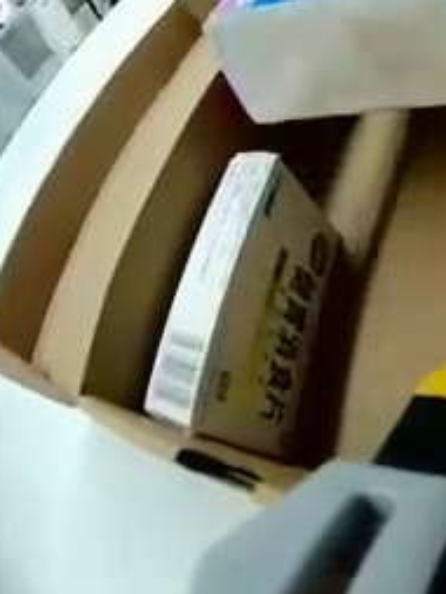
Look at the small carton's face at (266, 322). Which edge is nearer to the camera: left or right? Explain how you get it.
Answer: Normal (right, down, forward): [0.70, 0.09, -0.70]
Result: left
